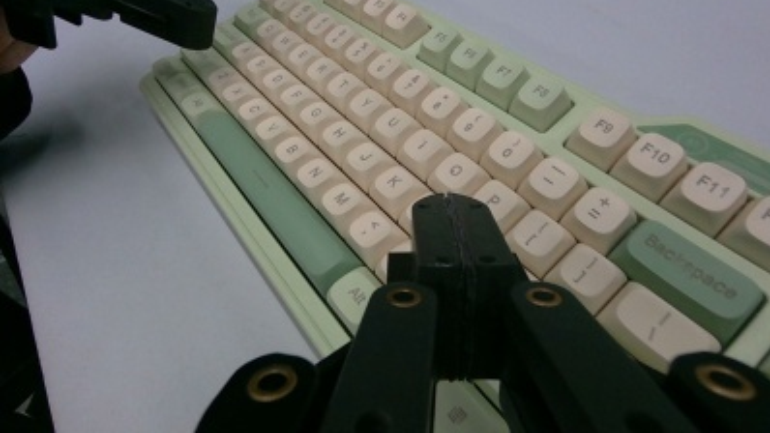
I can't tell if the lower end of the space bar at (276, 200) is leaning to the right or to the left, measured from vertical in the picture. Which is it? Right
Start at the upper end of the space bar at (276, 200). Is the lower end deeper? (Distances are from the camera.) Nope
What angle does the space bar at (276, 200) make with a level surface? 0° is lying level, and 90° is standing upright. 1 degree
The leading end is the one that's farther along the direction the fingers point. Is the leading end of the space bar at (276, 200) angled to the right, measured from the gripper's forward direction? Nope
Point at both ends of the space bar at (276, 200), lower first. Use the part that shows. (342, 280) and (205, 113)
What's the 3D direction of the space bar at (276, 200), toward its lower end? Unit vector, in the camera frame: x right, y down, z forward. x=0.60, y=0.59, z=-0.53
